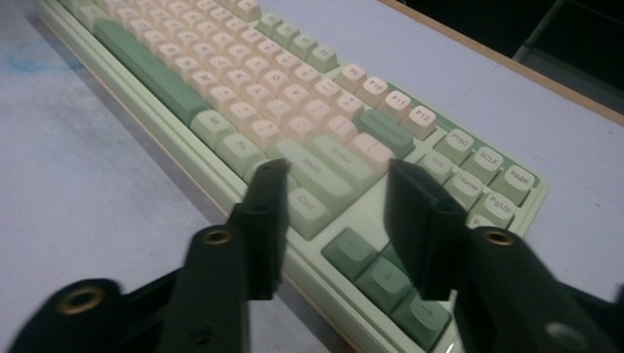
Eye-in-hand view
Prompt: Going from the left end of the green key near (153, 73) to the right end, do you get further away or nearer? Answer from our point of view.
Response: Nearer

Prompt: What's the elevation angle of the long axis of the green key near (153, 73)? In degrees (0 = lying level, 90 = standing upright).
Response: 1 deg

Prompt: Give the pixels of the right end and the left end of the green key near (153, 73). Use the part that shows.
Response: (200, 116) and (96, 21)

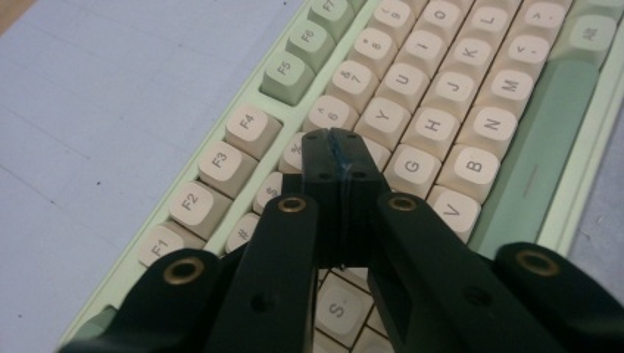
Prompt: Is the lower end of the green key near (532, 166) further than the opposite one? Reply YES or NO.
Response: NO

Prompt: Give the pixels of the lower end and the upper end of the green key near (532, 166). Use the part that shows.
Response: (492, 258) and (578, 60)

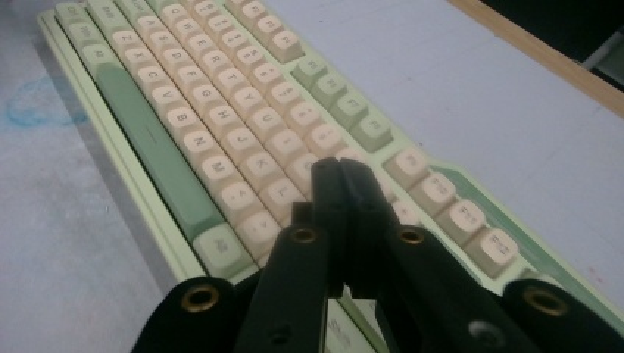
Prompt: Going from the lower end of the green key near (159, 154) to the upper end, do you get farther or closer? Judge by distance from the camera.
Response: Farther

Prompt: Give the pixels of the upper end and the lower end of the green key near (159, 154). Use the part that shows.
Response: (104, 65) and (206, 231)

